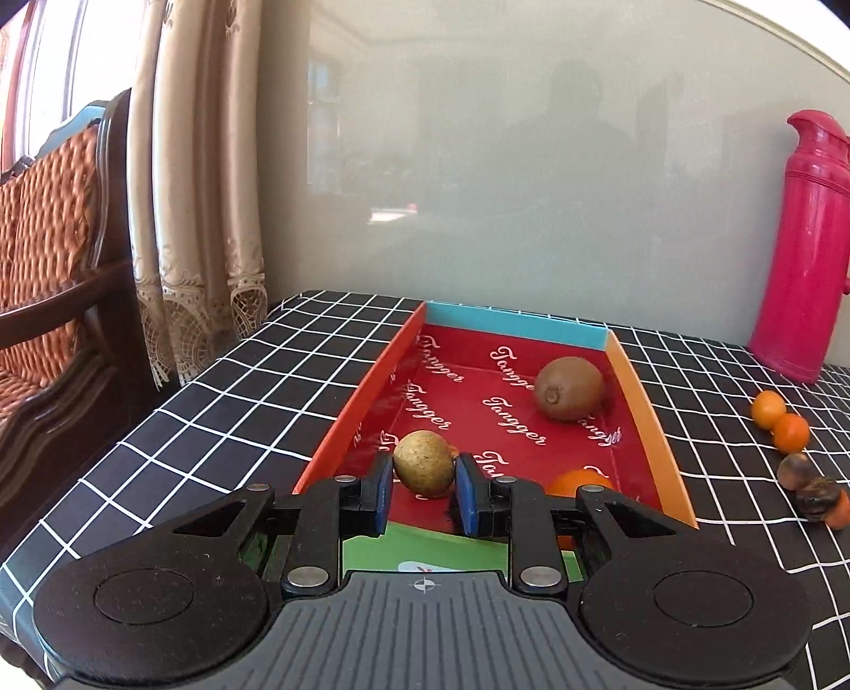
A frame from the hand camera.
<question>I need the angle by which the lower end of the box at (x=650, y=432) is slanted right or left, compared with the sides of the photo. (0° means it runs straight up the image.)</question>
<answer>Right by 21°</answer>
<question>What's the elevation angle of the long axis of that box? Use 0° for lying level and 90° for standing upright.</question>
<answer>1°</answer>
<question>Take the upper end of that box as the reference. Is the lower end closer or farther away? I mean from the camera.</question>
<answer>Closer</answer>
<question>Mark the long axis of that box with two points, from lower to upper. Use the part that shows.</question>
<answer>(x=683, y=533) and (x=607, y=333)</answer>
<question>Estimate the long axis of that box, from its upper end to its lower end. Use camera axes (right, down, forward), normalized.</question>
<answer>x=-0.22, y=0.41, z=-0.88</answer>
